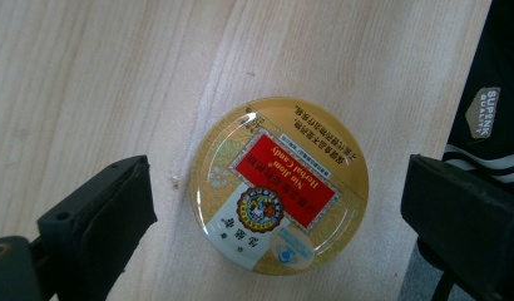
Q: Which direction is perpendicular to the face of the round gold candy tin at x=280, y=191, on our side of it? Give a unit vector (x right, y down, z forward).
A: [0.01, 0.00, -1.00]
